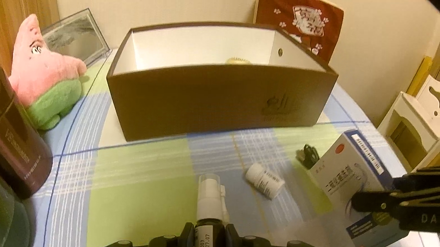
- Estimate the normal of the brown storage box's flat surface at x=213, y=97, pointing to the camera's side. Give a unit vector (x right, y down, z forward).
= x=0.21, y=0.68, z=-0.70
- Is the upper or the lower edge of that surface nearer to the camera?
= upper
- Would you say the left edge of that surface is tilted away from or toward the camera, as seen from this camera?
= toward
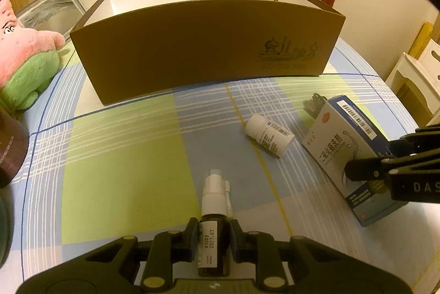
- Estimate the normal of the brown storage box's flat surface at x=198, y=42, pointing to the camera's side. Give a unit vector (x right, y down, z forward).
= x=0.25, y=0.83, z=-0.50
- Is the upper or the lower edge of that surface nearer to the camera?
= upper
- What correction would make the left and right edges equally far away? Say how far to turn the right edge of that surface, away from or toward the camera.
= turn it 13° toward the camera
